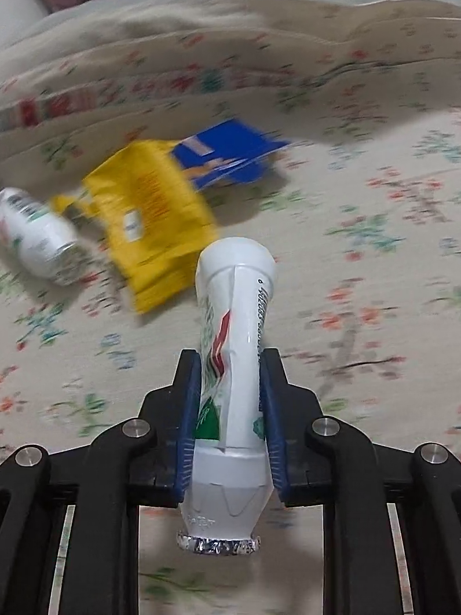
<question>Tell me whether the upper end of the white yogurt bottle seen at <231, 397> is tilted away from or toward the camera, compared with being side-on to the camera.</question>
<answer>away</answer>
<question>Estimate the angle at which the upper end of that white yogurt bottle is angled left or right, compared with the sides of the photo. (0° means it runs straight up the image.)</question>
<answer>2 deg right</answer>
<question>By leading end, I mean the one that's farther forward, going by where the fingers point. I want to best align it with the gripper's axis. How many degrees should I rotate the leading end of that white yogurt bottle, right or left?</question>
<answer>turn it 2 deg left</answer>
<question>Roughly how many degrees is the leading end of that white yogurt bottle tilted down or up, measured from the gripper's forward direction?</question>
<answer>30 deg up</answer>
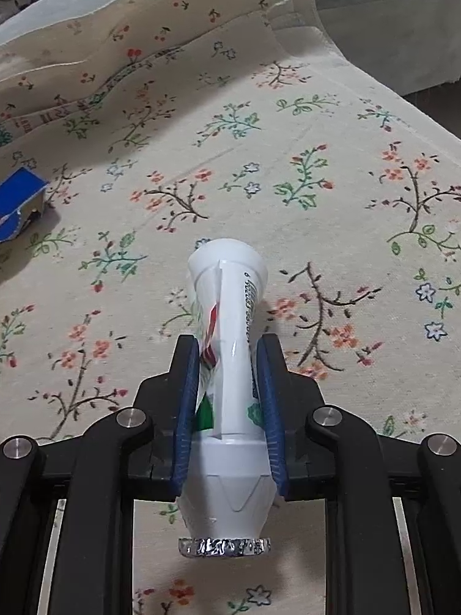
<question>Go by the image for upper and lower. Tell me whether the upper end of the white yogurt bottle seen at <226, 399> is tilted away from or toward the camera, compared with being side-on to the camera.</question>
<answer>away</answer>
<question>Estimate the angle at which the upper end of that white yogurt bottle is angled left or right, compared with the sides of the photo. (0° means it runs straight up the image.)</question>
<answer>1 deg left</answer>
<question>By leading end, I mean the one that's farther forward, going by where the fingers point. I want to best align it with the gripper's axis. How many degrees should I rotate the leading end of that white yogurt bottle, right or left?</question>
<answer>turn it 1 deg right</answer>
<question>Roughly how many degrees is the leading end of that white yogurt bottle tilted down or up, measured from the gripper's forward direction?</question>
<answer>23 deg up</answer>
